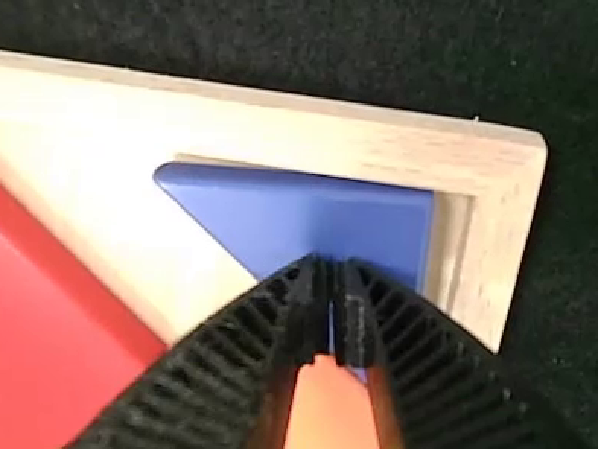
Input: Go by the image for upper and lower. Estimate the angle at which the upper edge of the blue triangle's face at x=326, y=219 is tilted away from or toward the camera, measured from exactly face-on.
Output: Toward the camera by 29 degrees
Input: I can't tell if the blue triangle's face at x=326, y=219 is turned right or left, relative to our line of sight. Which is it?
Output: Left
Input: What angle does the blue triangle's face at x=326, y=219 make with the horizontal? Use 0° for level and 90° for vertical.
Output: 2 degrees
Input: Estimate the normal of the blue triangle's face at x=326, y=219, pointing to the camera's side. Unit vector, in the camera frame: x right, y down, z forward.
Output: [-0.18, 0.48, -0.86]
